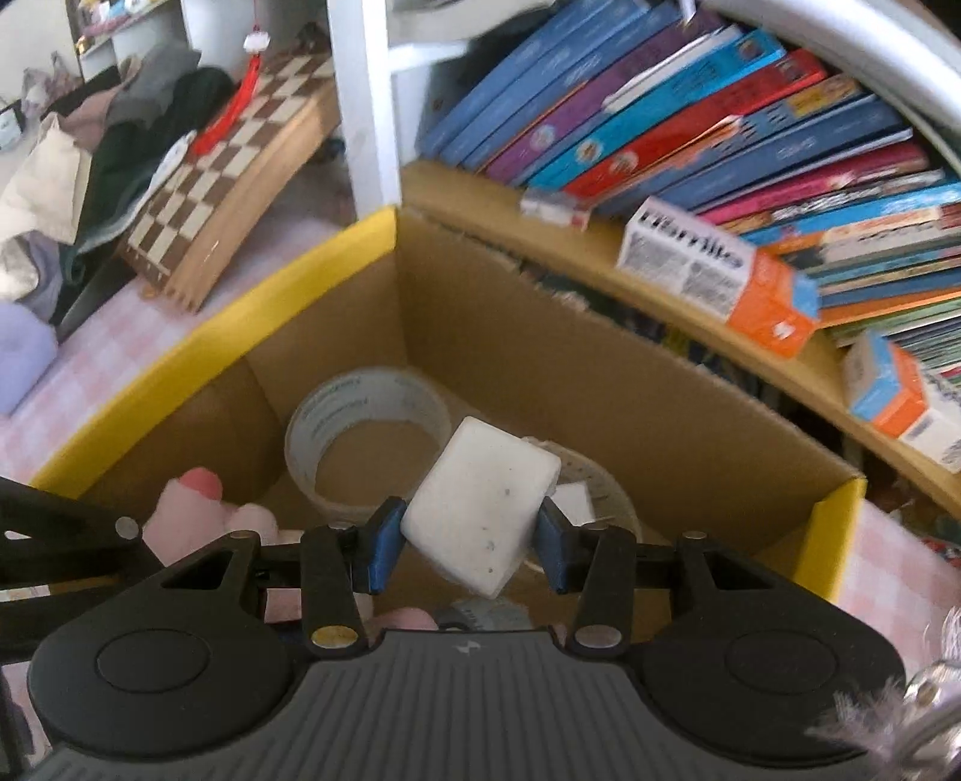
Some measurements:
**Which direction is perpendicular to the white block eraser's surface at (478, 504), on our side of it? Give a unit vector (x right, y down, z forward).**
[-0.11, -0.51, -0.85]

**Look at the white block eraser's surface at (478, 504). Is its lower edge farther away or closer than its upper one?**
closer

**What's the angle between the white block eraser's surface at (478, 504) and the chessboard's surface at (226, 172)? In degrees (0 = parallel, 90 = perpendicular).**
16 deg

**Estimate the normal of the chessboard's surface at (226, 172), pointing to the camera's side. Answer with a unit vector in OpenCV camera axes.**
[-0.21, -0.26, -0.94]

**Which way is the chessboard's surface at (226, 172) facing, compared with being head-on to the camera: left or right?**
left

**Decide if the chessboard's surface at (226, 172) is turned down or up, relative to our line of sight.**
up

